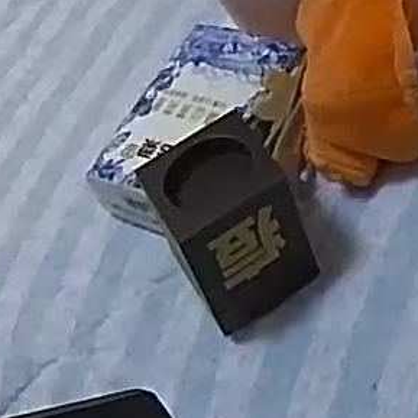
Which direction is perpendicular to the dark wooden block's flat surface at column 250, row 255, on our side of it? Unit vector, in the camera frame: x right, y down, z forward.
[0.38, 0.57, -0.73]

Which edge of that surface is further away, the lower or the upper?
the lower edge

